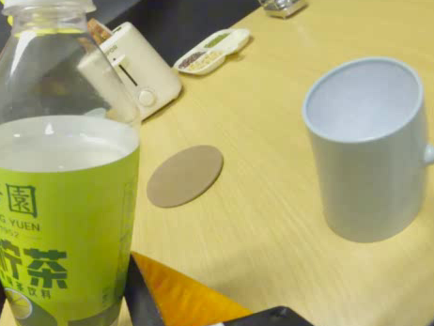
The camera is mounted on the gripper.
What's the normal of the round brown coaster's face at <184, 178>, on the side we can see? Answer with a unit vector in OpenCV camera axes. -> x=-0.46, y=-0.72, z=-0.52
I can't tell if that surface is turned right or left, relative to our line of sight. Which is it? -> left
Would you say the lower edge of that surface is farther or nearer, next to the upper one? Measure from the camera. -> nearer
